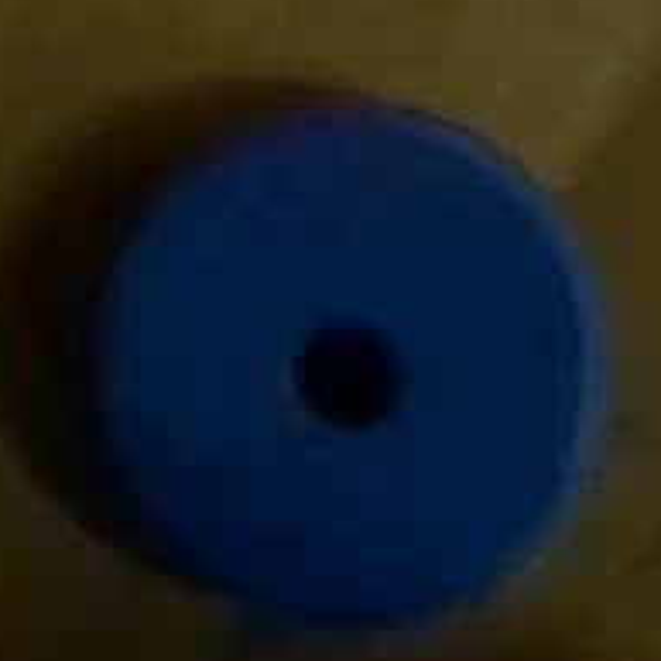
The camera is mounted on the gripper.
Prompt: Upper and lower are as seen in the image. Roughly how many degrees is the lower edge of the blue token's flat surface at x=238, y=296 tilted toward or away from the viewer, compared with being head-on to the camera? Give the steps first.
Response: Normal (right, down, forward): x=-0.06, y=0.07, z=-1.00
Result: Away by 4 degrees.

